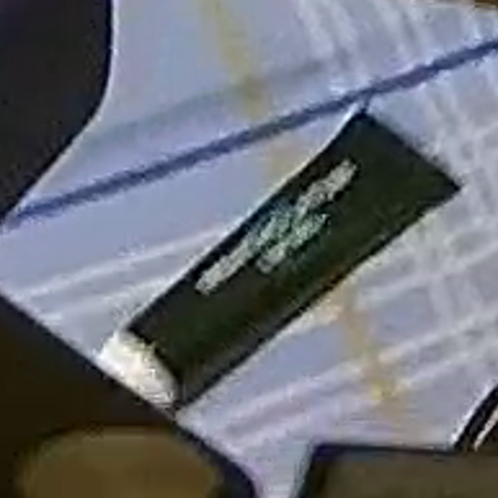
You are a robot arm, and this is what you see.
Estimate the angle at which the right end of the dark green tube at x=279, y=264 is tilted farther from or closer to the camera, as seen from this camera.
14° farther
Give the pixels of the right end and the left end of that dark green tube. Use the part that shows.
x=418, y=137 and x=139, y=388
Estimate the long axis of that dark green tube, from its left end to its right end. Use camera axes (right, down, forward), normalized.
(0.72, -0.65, 0.24)
